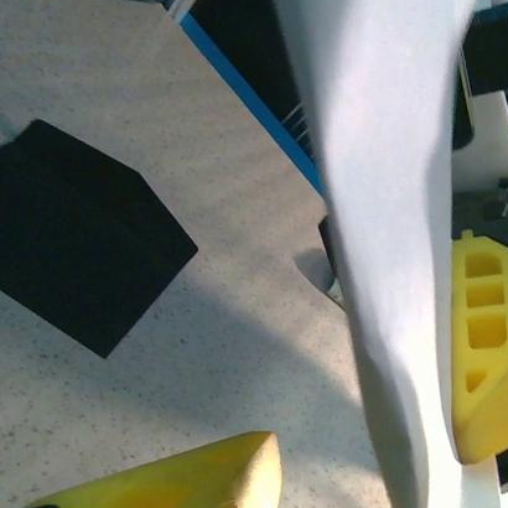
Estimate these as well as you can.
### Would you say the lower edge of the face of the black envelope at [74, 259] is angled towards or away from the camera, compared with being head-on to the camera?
towards

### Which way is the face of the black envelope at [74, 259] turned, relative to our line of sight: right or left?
right

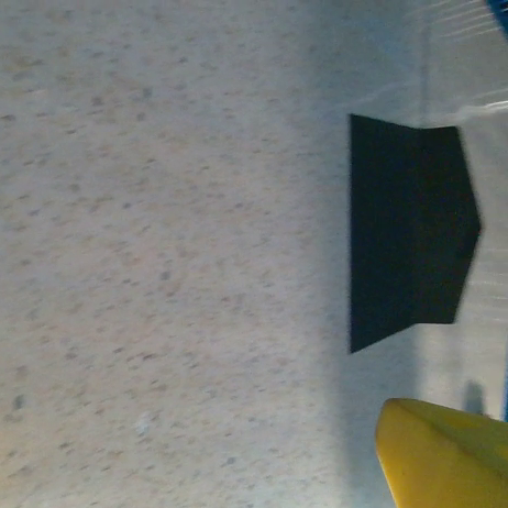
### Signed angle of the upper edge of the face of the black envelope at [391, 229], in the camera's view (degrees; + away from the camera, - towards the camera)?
-1

